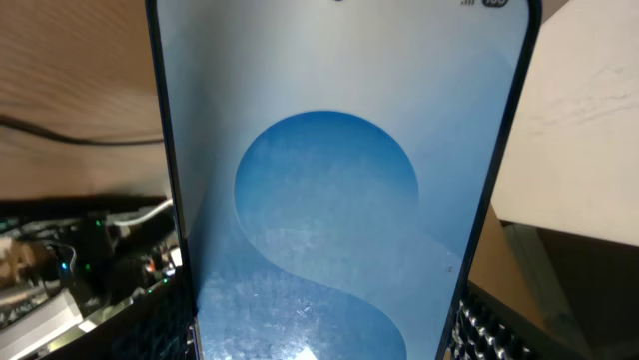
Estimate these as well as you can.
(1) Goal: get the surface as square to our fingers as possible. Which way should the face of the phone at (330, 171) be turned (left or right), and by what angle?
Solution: turn it right by 3 degrees
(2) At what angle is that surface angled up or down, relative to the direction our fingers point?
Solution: up by 5 degrees
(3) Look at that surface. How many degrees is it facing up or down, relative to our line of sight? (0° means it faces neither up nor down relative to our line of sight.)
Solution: down by 20 degrees
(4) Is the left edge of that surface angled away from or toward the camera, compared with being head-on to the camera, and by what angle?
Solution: away by 1 degree
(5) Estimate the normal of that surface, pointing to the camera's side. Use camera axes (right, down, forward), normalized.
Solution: (-0.06, 0.36, -0.93)
